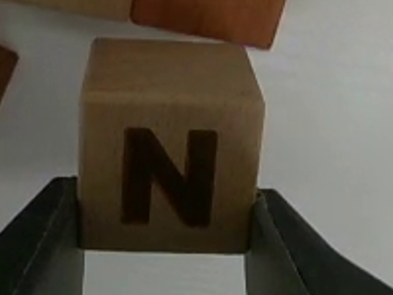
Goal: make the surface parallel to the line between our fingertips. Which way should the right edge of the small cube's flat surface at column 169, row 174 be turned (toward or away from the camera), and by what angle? turn it toward the camera by 1 deg
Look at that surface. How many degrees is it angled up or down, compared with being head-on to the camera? down by 28 deg
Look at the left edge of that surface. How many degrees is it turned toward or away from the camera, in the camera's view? toward the camera by 2 deg
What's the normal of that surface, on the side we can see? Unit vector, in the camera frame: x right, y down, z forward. x=0.06, y=0.44, z=-0.89
